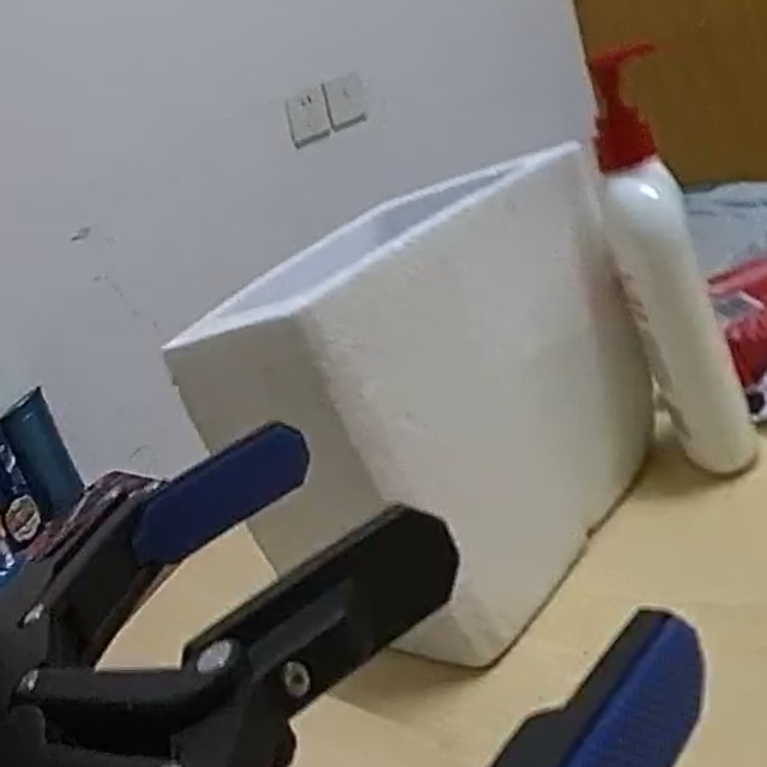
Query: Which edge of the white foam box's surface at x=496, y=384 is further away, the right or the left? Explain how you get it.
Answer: Normal (right, down, forward): [0.57, -0.04, -0.82]
Result: Right
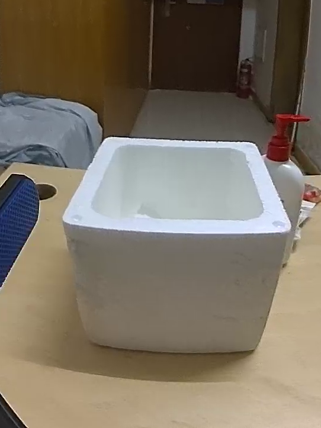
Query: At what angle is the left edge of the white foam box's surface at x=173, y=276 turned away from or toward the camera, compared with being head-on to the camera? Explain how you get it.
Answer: Normal (right, down, forward): [-0.07, 0.55, -0.83]
Result: 3° away
